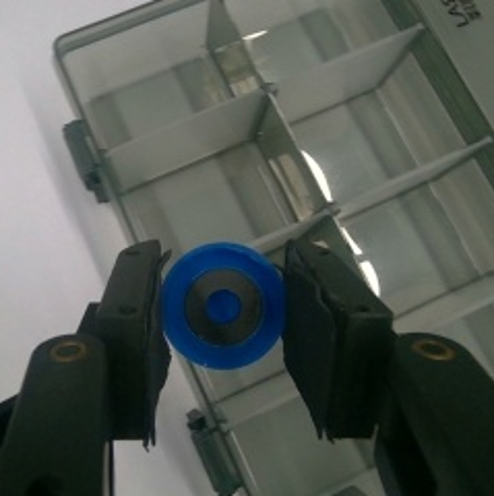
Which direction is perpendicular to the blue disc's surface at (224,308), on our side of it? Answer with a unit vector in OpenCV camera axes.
[0.14, 0.08, -0.99]
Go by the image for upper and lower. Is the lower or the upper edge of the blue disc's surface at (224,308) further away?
lower
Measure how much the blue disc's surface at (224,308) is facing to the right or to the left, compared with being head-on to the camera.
5° right
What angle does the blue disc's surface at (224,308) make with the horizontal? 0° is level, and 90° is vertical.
15°
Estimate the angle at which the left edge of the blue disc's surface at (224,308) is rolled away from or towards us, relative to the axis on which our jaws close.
0°
